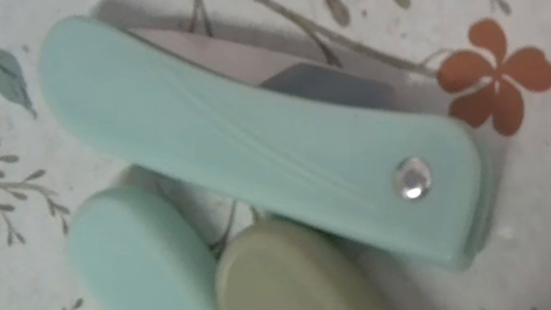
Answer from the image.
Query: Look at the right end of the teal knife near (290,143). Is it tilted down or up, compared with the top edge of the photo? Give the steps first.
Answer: Ends: right (492,211); left (38,57)
Result: Down
